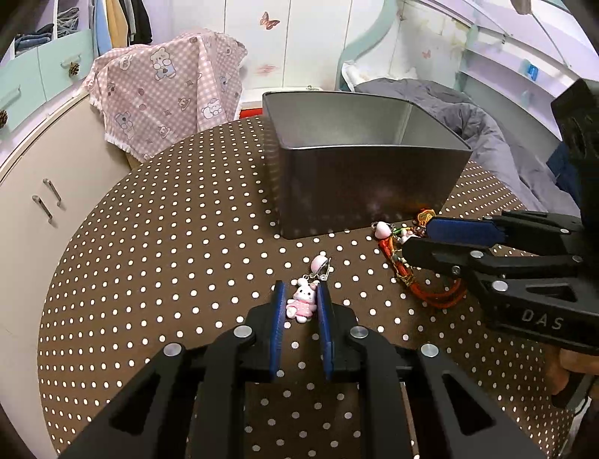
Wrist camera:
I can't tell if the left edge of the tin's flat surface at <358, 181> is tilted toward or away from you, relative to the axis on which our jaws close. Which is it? toward me
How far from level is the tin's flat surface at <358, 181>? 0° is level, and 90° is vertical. 90°
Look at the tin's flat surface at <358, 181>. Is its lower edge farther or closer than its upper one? farther
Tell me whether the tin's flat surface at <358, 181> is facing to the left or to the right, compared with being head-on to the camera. to the right
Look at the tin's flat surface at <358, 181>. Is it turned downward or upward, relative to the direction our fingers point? downward
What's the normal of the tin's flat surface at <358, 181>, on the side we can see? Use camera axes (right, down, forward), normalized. x=0.23, y=0.75, z=-0.62
